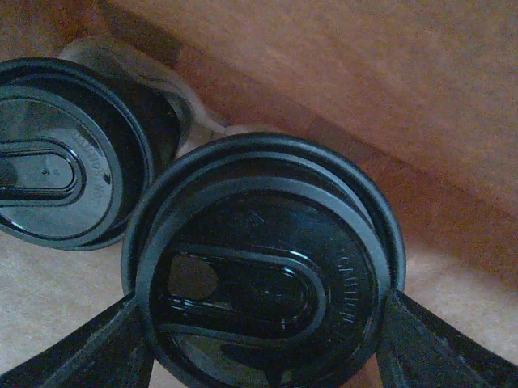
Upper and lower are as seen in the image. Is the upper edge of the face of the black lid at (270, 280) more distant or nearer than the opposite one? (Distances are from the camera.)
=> nearer
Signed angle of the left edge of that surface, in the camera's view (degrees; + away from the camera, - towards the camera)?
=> -2
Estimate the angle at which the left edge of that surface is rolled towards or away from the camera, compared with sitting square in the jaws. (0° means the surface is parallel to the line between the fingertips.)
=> towards the camera by 1°
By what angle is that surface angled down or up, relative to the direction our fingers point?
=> up by 16°
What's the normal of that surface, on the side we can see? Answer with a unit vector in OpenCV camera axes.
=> x=0.00, y=0.17, z=-0.98
